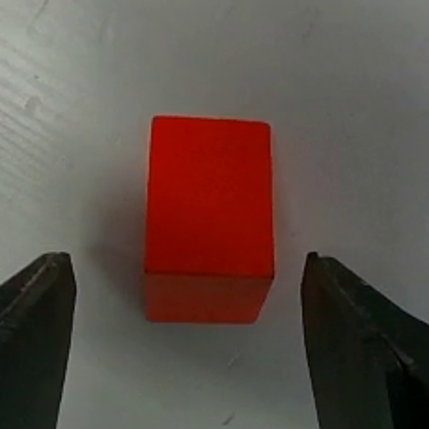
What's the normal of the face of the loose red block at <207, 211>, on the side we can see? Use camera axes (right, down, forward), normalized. x=0.07, y=-0.10, z=-0.99
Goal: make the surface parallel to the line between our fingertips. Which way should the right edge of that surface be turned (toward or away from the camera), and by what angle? Turn it 3 deg toward the camera
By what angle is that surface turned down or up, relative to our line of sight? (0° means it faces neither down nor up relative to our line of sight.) 6 deg up
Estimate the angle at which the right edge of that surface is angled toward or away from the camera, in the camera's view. 3 deg away from the camera
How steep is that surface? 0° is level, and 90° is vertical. 28 deg
